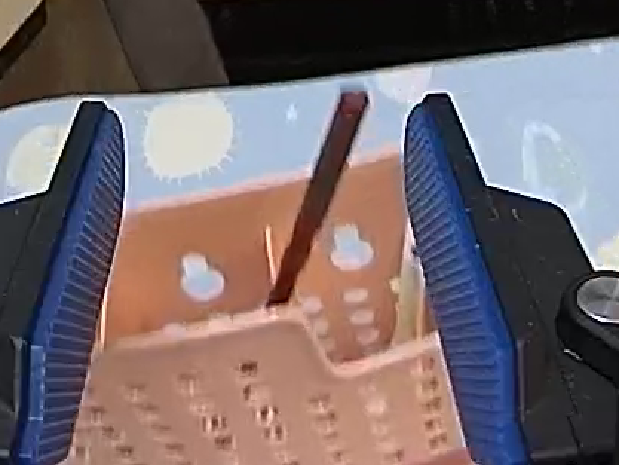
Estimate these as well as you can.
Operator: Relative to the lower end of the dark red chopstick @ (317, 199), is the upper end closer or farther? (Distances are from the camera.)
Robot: closer
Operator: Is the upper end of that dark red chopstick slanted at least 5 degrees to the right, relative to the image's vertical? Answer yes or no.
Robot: yes
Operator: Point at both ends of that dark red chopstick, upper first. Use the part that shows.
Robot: (359, 88) and (274, 308)
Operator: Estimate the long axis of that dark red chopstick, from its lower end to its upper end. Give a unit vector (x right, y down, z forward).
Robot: [0.24, -0.63, -0.74]
